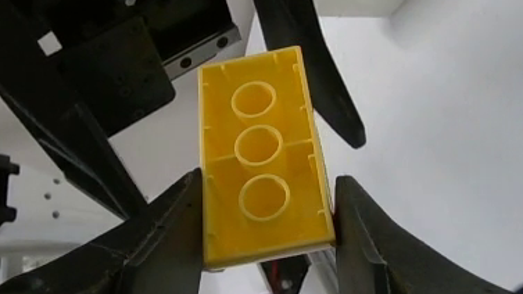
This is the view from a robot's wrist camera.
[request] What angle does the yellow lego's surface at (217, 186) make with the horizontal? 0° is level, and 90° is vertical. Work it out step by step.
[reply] Normal (right, down, forward): (-0.22, -0.55, -0.80)
Up: (-0.93, -0.03, -0.37)
Result: 59 degrees
